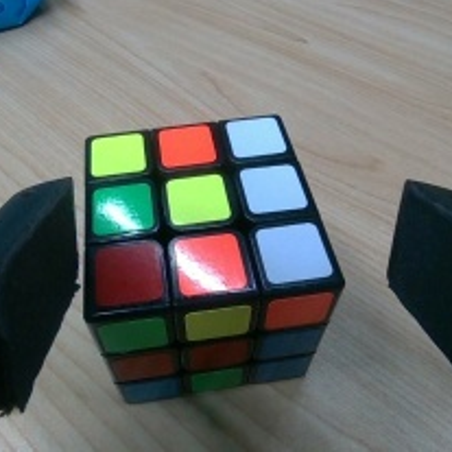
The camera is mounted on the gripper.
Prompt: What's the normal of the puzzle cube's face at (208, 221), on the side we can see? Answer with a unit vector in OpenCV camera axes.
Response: (0.02, -0.53, -0.85)

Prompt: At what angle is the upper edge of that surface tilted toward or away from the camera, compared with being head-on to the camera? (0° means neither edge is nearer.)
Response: 33 degrees away from the camera

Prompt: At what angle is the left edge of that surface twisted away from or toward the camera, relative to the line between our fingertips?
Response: 3 degrees away from the camera

